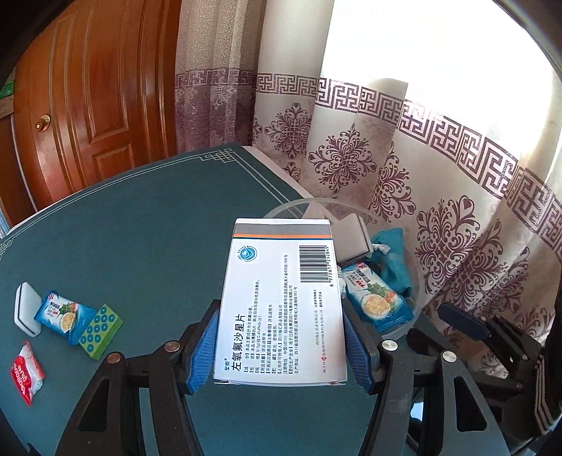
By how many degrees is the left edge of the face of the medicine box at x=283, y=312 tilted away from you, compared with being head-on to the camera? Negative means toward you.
-2
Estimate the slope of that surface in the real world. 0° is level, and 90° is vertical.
10°
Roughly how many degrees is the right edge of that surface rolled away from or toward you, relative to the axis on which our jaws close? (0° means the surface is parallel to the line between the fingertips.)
0°
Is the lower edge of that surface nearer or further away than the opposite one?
nearer
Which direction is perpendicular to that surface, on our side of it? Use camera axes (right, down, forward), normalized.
[0.01, -0.64, -0.76]
